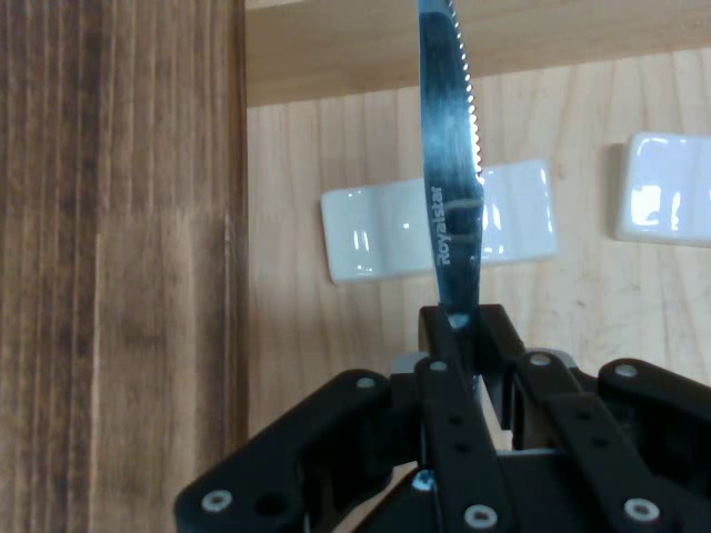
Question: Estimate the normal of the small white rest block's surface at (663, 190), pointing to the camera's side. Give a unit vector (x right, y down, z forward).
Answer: x=-0.23, y=-0.02, z=-0.97

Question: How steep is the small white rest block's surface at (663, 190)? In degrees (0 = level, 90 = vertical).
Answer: 8°

